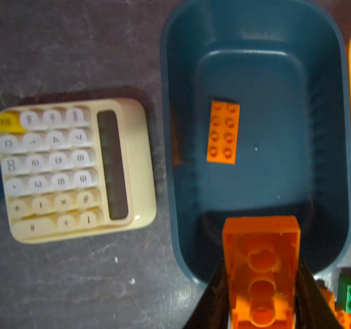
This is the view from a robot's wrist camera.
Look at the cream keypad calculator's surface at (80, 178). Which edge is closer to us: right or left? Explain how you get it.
Normal (right, down, forward): (-0.28, 0.02, -0.96)
Result: The right edge

